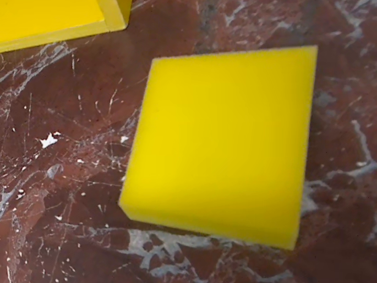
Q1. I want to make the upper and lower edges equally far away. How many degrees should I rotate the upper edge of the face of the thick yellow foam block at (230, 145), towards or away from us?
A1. Turn it towards us by 25 degrees

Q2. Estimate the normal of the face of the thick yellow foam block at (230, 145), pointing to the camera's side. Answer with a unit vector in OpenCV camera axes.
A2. (-0.13, -0.43, -0.90)

